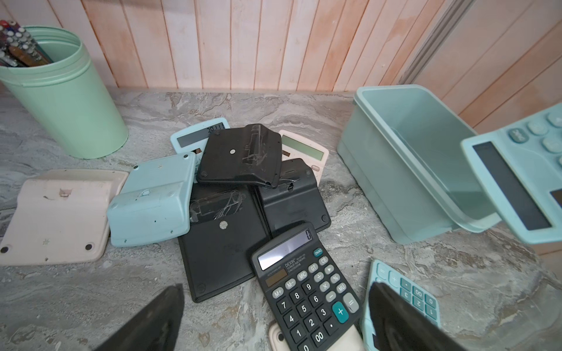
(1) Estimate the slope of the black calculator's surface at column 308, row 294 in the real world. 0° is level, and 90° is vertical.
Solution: 4 degrees
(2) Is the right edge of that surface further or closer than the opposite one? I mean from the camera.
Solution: Further
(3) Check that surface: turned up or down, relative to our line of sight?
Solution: Up
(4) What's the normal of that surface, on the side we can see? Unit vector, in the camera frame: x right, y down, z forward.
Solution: (0.17, -0.62, -0.76)
